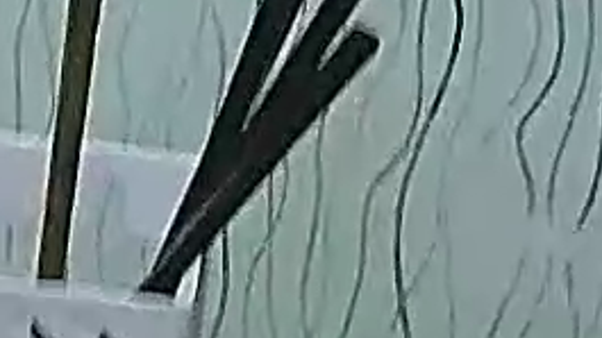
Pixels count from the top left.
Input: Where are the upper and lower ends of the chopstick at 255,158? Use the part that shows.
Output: 368,27 and 142,292
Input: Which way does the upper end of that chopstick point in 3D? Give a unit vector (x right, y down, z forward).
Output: (0.54, -0.61, -0.58)
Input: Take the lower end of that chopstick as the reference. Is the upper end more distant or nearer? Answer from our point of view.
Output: Nearer.
